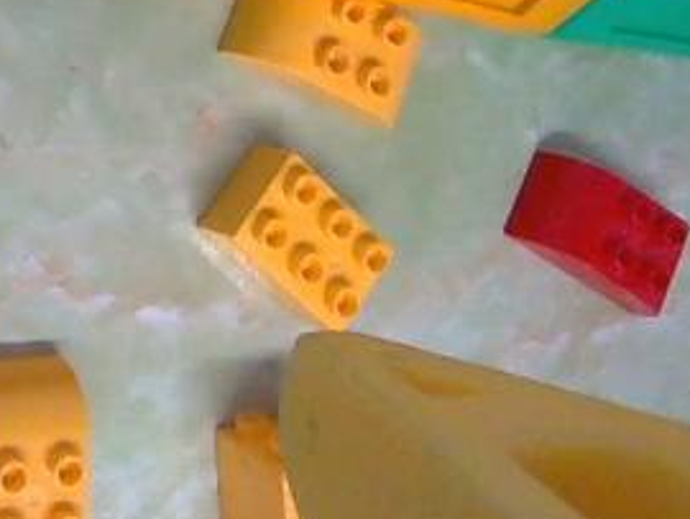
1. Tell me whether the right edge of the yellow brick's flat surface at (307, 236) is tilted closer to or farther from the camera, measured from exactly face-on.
Farther.
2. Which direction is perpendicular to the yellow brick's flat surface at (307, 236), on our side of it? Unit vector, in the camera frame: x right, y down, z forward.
x=0.63, y=0.16, z=-0.76
